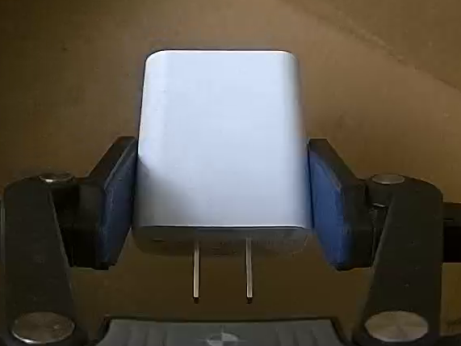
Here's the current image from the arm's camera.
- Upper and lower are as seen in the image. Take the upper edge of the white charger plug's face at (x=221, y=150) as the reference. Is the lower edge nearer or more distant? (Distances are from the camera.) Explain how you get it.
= Normal (right, down, forward): x=-0.01, y=-0.42, z=-0.91
Result: nearer
